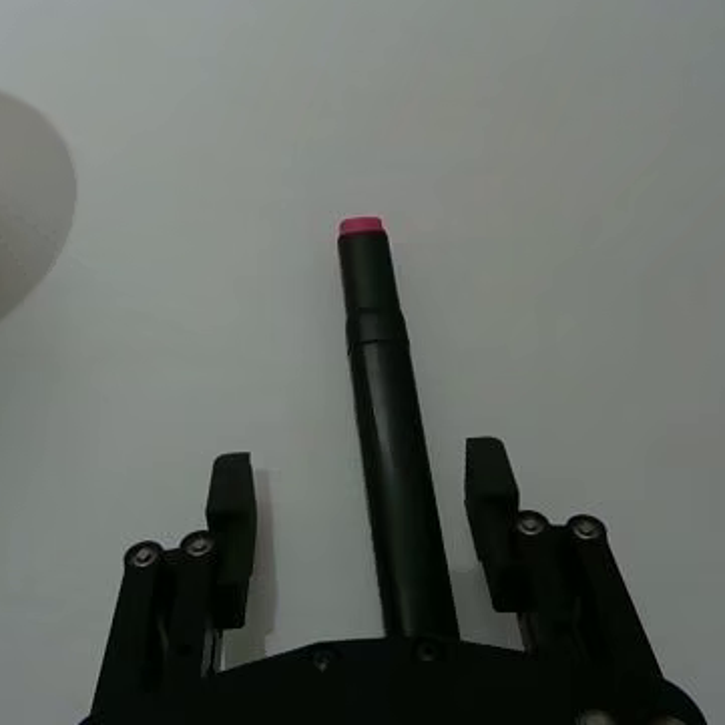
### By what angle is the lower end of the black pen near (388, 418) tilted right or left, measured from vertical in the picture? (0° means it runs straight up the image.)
right by 8°

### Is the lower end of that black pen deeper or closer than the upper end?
closer

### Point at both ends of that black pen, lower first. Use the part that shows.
(419, 642) and (360, 216)

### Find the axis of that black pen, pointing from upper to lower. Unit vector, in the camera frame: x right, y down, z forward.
x=0.11, y=0.91, z=-0.39

